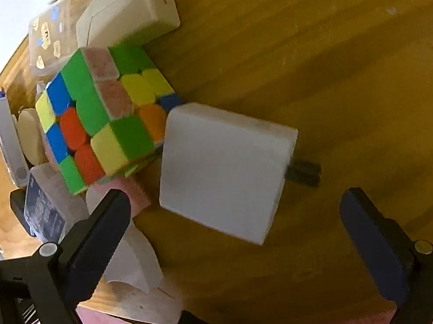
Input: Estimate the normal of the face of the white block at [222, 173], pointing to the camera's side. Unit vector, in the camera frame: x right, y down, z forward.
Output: [-0.34, 0.28, -0.90]
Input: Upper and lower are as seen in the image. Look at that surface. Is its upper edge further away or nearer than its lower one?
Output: Nearer
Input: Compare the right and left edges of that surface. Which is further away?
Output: Left
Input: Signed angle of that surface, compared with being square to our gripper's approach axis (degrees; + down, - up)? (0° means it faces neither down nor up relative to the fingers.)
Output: -7
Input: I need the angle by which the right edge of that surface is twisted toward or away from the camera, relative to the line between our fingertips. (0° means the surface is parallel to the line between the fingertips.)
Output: 16° toward
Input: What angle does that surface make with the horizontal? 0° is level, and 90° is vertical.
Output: 5°
